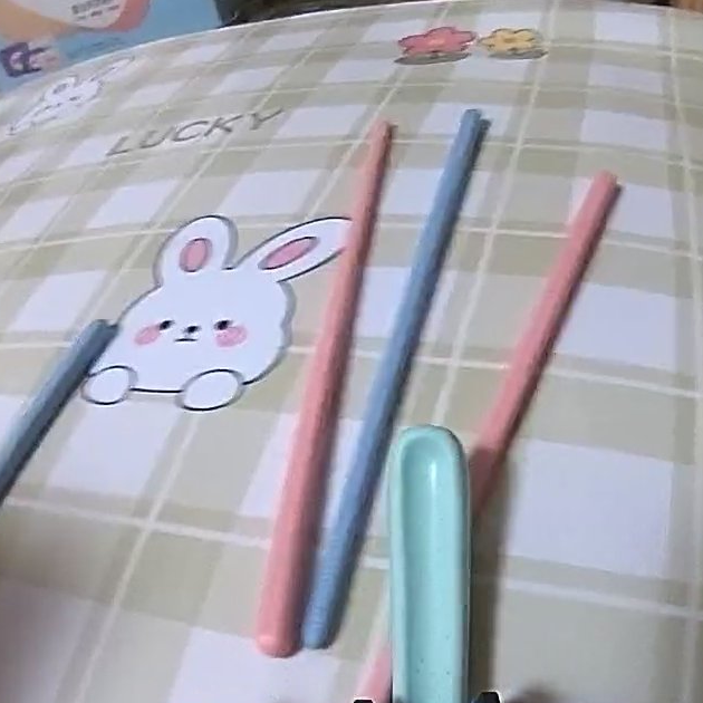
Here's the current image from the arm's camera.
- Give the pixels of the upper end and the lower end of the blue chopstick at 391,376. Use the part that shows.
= 478,109 and 314,649
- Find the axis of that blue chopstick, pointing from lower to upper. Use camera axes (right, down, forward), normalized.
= (0.25, -0.72, 0.65)
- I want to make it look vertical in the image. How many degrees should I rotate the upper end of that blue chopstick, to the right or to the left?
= Turn it left by 17°
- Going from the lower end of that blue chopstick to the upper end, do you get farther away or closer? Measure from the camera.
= Farther away
